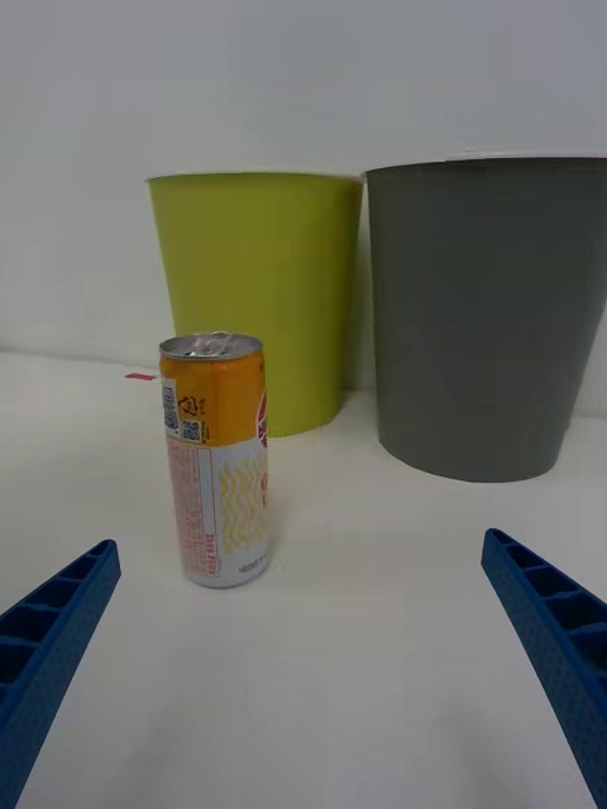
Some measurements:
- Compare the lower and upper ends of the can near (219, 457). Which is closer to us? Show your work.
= Ends: lower (226, 587); upper (212, 333)
Axis, upper to lower (right, down, forward): x=-0.01, y=0.95, z=0.33
Result: upper
